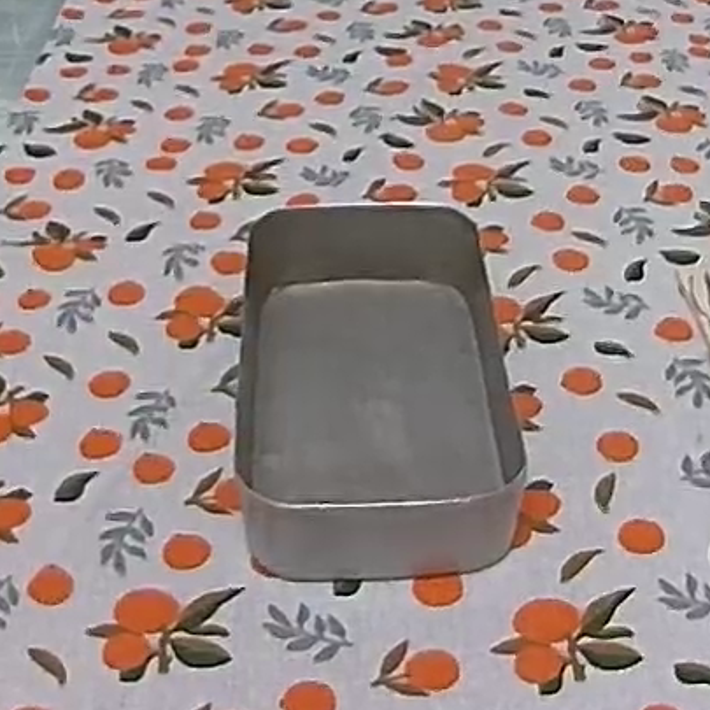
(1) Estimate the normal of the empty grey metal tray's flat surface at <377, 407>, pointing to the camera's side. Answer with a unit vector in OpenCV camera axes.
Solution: (0.00, -0.72, -0.70)
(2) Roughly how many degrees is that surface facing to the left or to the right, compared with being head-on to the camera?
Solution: Right by 1 degree.
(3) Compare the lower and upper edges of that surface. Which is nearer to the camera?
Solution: Lower.
